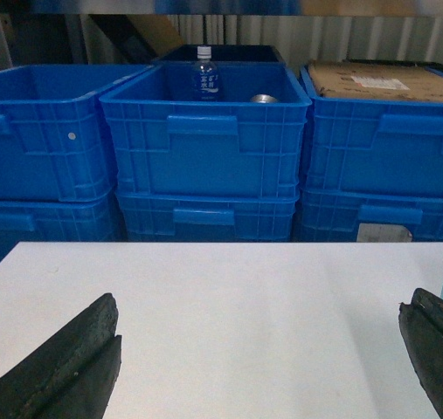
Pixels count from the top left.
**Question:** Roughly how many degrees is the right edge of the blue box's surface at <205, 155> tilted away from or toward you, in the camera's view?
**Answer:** Toward by 7°

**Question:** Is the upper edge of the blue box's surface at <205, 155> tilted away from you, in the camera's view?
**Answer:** No

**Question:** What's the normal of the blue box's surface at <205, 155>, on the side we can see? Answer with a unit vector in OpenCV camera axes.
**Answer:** (-0.08, 0.53, -0.85)

